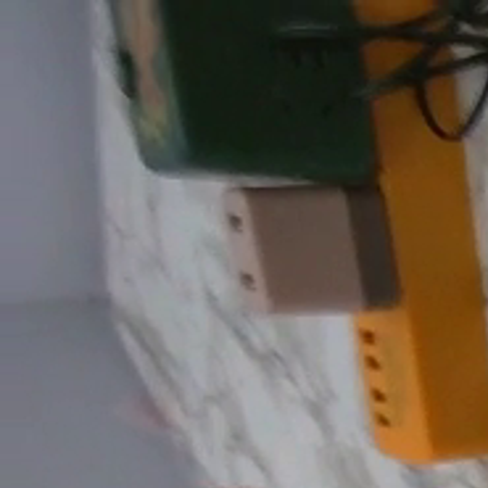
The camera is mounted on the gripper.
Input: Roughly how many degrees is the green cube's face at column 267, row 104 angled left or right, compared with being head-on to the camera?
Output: right by 17 degrees
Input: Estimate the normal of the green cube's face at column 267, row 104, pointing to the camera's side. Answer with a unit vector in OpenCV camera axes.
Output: x=0.26, y=0.01, z=-0.96
